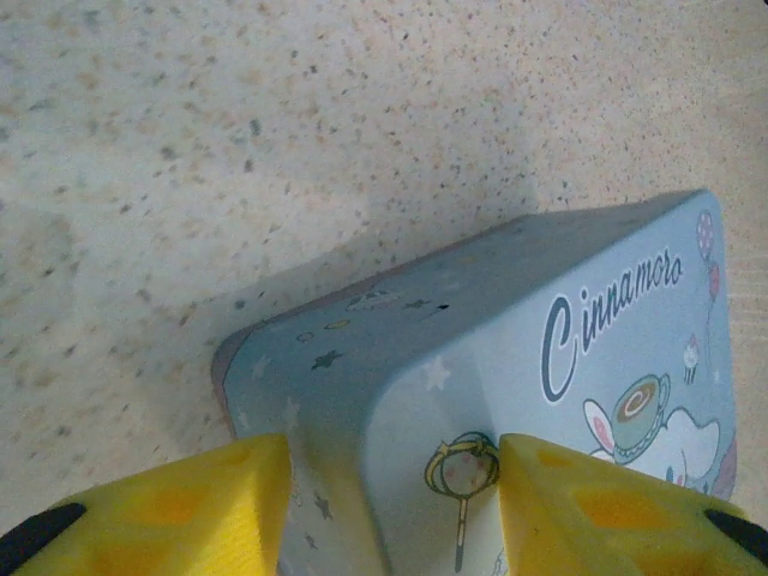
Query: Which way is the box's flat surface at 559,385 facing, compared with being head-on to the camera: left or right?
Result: right
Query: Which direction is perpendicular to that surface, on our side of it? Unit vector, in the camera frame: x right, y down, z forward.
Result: [0.60, 0.02, -0.80]
